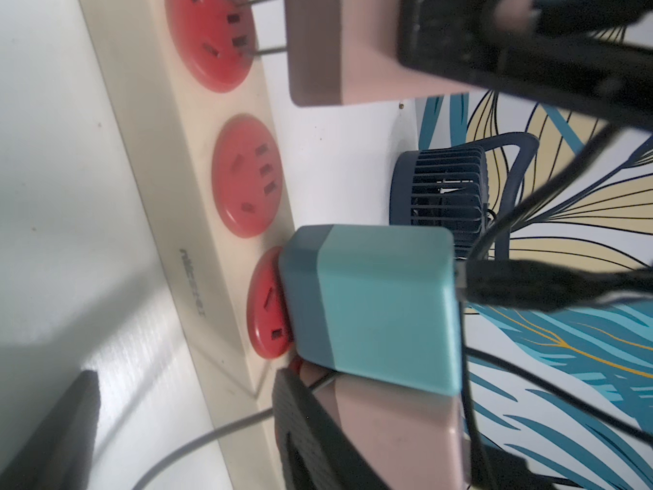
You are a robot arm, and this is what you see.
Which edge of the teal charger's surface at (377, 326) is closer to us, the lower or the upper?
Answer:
upper
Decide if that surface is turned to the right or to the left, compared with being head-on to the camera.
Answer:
left
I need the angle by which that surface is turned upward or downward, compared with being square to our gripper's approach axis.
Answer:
0 degrees
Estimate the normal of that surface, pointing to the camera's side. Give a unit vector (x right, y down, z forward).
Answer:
[-0.24, 0.48, -0.84]
